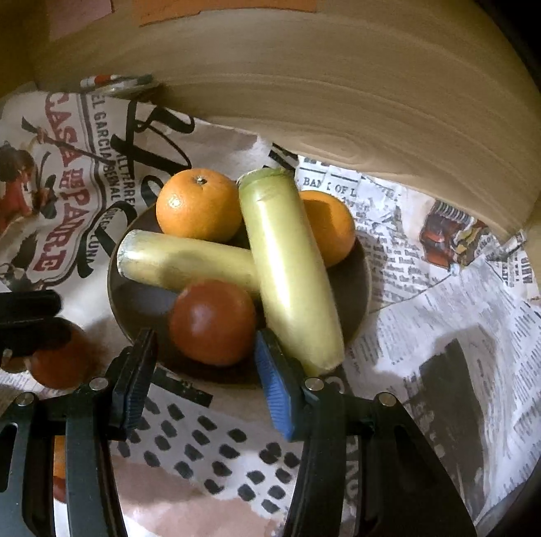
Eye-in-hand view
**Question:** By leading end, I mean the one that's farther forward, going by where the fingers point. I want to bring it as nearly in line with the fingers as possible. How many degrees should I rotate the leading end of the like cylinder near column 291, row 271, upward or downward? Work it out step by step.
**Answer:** Ends: upper column 251, row 171; lower column 322, row 374
Axis, lower to upper (right, down, forward): (-0.31, -0.92, 0.26)
Fingers: (-0.25, -0.24, 0.94)
Result: Turn it 57° down

